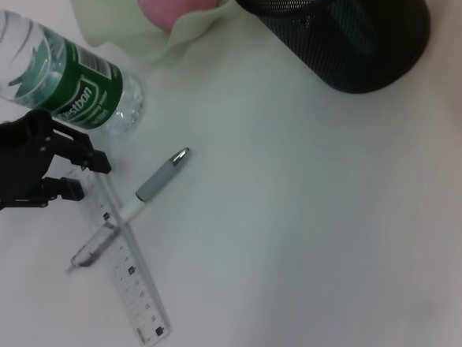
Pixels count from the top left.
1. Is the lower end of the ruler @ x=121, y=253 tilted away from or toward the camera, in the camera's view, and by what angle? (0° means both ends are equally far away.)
toward the camera by 30 deg
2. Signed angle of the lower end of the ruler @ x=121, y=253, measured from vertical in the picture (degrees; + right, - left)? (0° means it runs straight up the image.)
23
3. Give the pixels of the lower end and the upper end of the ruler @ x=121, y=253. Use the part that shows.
x=158, y=342 and x=84, y=166
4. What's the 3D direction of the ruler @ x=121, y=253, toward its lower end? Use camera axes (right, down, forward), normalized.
x=0.46, y=0.72, z=-0.52
